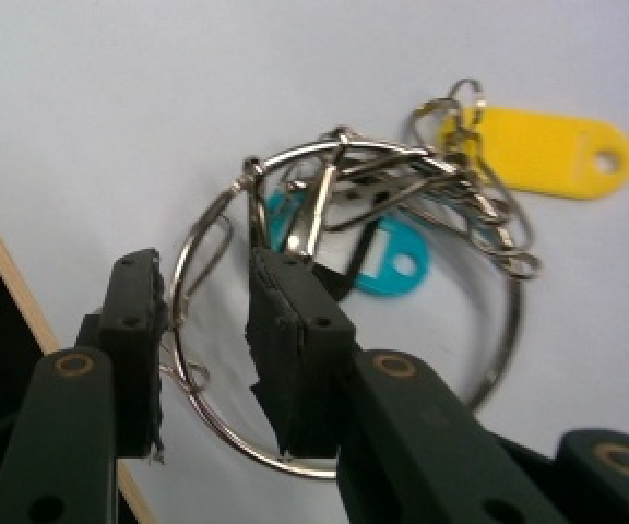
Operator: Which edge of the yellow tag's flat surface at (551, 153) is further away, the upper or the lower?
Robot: upper
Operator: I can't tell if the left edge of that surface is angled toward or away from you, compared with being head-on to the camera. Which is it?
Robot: toward
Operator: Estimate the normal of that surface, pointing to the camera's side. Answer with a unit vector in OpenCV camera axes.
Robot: [0.14, -0.09, -0.99]
